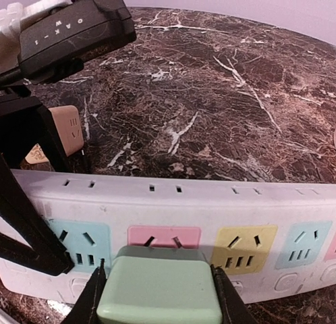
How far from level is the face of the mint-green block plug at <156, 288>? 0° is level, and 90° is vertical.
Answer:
49 degrees.
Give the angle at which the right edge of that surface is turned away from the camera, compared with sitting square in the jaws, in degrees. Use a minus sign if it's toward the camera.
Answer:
4
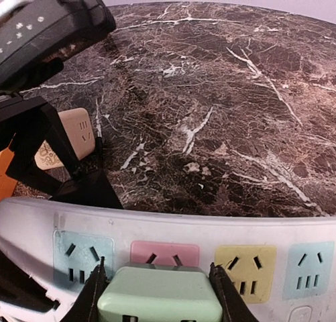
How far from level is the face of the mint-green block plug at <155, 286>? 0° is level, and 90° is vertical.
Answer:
66 degrees.
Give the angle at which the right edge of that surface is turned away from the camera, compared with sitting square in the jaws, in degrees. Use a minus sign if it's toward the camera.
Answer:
4
